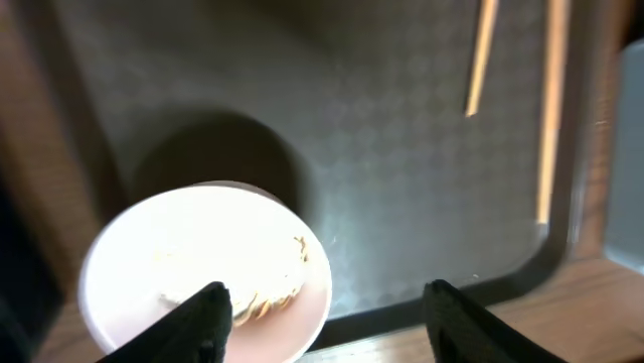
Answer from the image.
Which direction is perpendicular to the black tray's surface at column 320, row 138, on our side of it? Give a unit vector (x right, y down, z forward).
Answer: [0.14, 0.29, -0.95]
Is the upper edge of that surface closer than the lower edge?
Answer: yes
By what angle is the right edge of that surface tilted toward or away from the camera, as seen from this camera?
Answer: away from the camera by 8°
